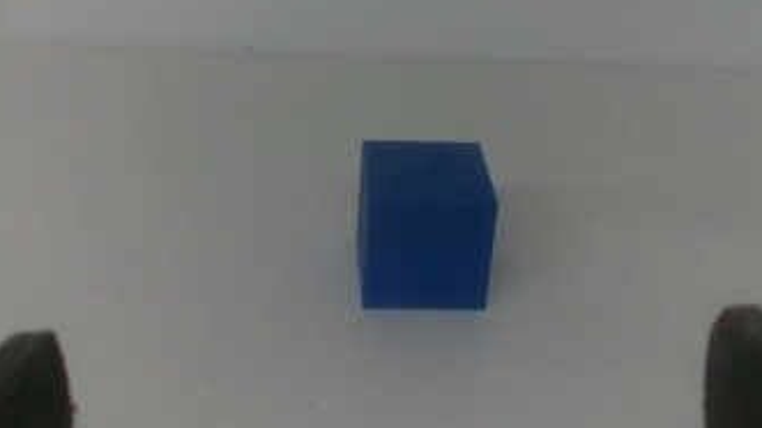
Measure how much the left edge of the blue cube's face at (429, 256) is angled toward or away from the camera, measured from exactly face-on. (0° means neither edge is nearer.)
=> toward the camera by 5°
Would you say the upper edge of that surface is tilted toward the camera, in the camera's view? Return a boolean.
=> true
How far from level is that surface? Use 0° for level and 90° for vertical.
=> 84°
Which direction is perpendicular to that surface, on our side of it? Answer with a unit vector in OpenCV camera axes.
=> (0.03, 0.61, -0.79)
